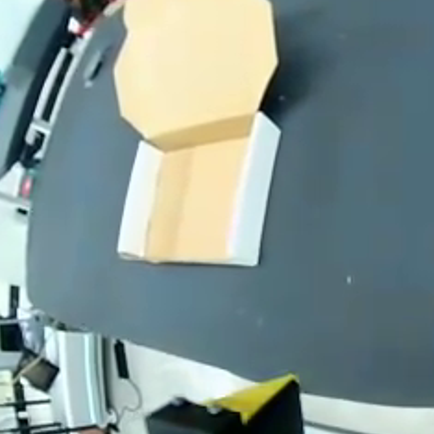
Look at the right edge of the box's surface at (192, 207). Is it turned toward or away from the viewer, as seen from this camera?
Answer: toward
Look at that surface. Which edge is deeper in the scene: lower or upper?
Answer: upper
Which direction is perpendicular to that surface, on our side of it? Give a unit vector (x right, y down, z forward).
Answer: (-0.67, -0.23, -0.70)
